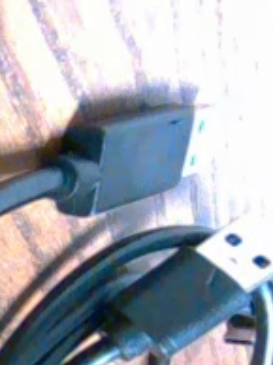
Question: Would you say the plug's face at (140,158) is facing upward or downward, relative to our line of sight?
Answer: Down

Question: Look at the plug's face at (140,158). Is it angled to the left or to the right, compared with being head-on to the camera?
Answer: Right

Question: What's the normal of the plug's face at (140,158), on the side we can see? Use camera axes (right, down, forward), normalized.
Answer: x=0.87, y=0.30, z=-0.40

